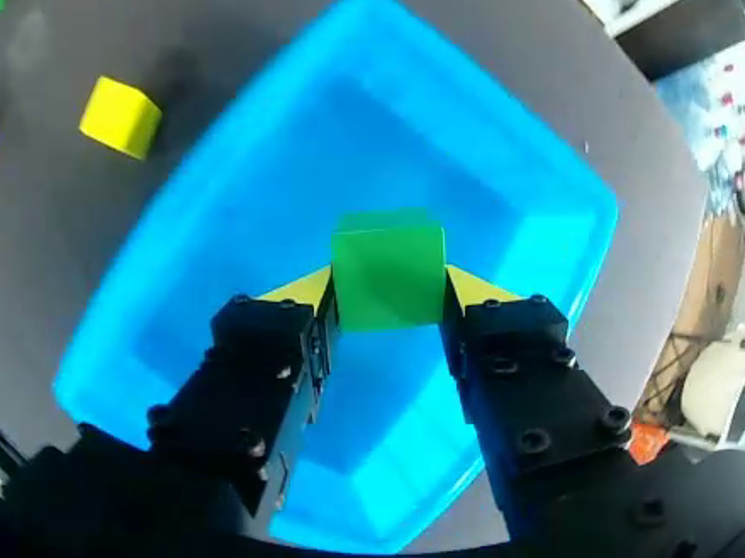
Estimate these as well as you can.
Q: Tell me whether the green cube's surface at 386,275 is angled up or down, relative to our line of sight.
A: Down.
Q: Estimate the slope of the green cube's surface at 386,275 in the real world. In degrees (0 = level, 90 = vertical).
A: 16 degrees.
